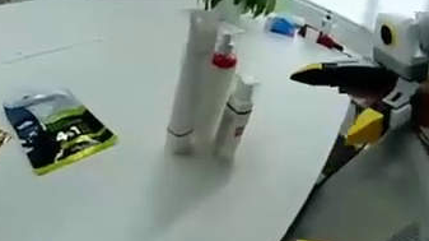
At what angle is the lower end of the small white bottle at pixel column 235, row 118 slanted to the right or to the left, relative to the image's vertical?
to the left by 20 degrees
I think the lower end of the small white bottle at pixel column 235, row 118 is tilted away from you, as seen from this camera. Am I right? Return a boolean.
true
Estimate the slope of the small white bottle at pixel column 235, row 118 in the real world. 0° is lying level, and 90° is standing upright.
89 degrees
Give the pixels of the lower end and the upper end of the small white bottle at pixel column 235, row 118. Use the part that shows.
column 220, row 157 and column 248, row 78
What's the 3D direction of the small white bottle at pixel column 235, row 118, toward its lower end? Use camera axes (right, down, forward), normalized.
(-0.26, 0.81, 0.53)
